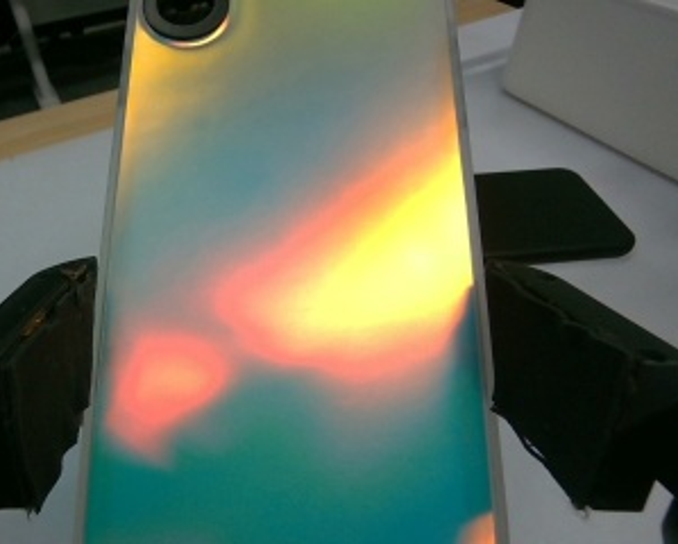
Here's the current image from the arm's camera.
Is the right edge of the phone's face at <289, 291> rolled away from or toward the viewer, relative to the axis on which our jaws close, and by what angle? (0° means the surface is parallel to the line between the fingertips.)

0°

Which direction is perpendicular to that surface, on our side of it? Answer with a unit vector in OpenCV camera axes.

(0.18, -0.17, -0.97)

